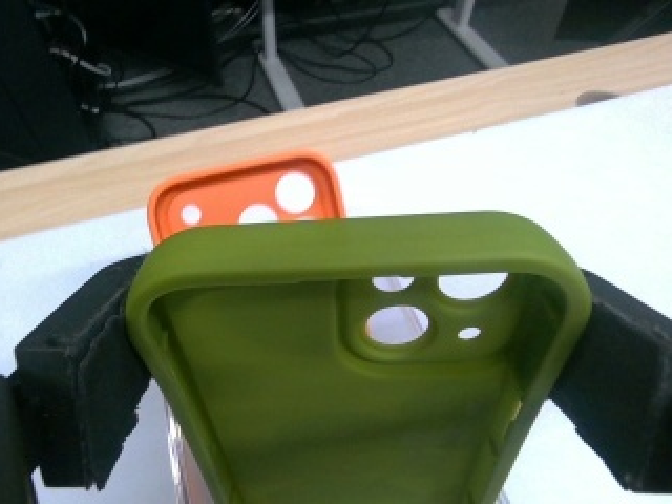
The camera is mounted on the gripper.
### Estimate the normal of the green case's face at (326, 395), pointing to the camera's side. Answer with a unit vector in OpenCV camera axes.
[0.08, 0.55, -0.83]

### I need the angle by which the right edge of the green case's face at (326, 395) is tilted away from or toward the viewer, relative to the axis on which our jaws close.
1° away

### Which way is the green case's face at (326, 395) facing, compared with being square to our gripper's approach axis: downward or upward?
down

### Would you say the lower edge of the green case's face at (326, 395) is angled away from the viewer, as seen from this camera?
yes

